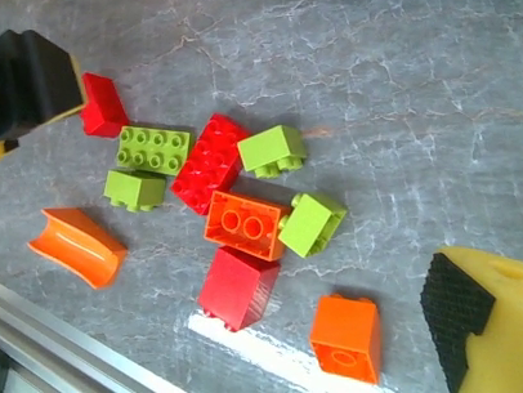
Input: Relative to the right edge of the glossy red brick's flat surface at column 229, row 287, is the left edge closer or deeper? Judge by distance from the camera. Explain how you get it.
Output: Normal (right, down, forward): [-0.41, 0.02, -0.91]
Result: deeper
